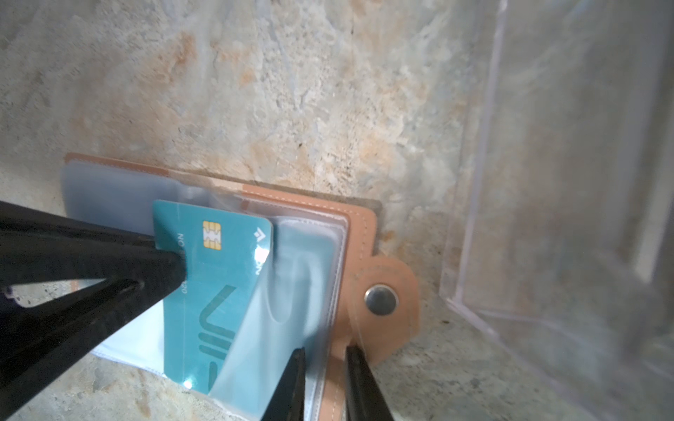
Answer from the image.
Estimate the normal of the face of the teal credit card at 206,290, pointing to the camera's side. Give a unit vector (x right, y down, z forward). x=-0.20, y=0.14, z=-0.97
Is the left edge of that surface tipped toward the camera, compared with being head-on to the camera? no
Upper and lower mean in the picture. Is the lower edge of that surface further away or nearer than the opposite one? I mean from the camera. further away
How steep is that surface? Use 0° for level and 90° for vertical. 5°
